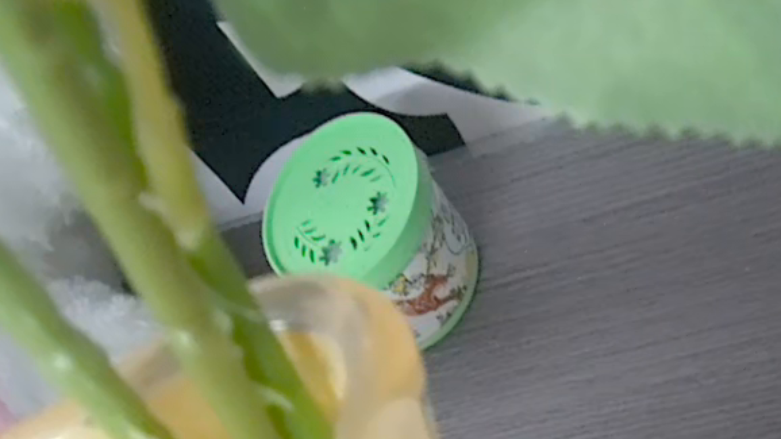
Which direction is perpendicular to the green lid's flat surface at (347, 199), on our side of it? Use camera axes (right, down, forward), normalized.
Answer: (-0.51, -0.54, -0.67)
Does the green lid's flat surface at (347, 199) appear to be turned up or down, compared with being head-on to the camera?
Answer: up
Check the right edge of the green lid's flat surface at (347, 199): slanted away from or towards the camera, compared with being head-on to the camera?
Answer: towards the camera
